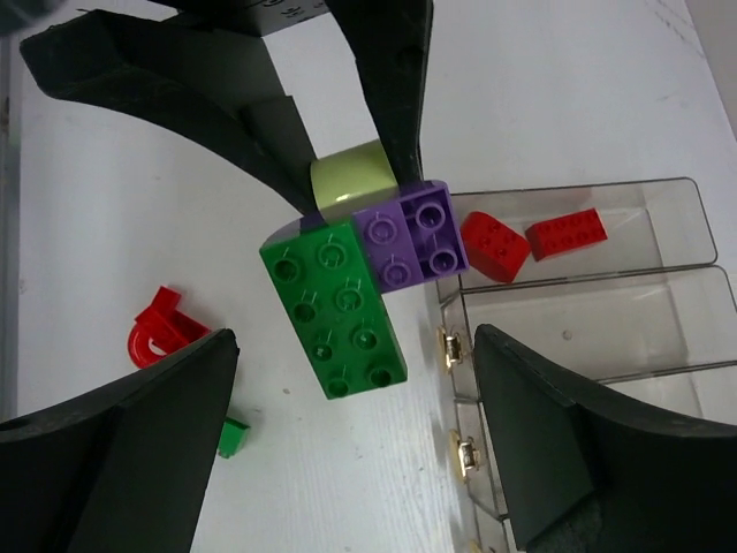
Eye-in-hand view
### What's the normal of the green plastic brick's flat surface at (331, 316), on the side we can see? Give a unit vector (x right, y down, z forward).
x=-0.03, y=0.39, z=-0.92

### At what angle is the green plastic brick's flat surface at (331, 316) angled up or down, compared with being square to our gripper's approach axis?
27 degrees up

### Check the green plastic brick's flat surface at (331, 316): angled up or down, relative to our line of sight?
down

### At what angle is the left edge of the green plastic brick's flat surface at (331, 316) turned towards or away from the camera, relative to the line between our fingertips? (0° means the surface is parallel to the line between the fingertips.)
1 degree away

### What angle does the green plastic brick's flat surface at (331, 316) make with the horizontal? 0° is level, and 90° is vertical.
37 degrees

